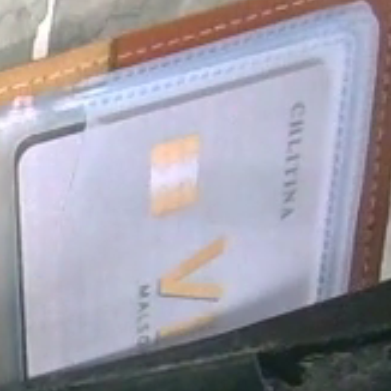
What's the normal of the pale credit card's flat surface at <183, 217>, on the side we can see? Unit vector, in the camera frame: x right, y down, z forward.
x=0.64, y=0.17, z=-0.75
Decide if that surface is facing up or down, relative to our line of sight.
Down
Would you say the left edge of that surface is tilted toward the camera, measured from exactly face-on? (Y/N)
Y
